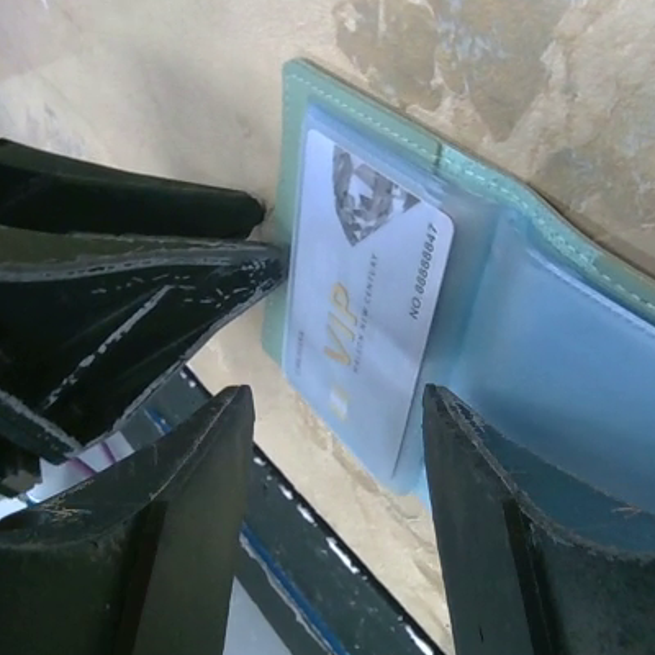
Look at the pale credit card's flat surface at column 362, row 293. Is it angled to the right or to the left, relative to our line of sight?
left
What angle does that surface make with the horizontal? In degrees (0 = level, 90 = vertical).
3 degrees
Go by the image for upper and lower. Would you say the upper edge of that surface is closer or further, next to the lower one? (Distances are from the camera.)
closer
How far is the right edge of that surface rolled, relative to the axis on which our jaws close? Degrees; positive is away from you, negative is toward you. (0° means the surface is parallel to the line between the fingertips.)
-52
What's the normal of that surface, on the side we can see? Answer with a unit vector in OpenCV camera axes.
x=-0.80, y=0.30, z=-0.52
